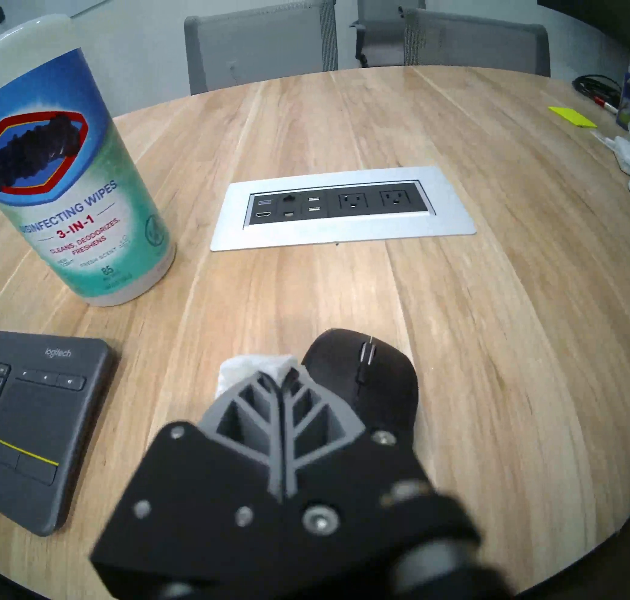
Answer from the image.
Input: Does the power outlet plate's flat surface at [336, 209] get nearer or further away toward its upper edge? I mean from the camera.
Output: Further away
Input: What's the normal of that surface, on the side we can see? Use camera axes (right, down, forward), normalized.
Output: x=-0.05, y=-0.61, z=-0.79
